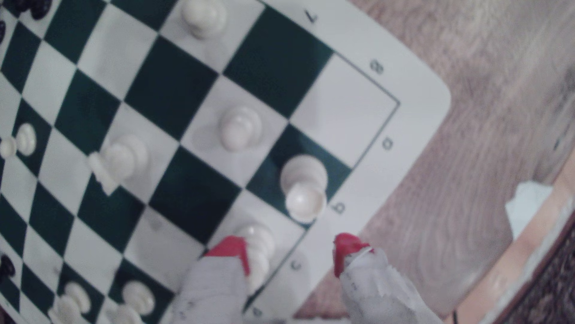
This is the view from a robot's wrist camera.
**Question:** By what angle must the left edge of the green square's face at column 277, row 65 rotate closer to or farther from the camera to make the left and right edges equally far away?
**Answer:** Turn it closer to the camera by 2 degrees.

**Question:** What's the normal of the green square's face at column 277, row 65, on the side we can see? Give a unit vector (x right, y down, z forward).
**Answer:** x=-0.01, y=0.29, z=-0.96

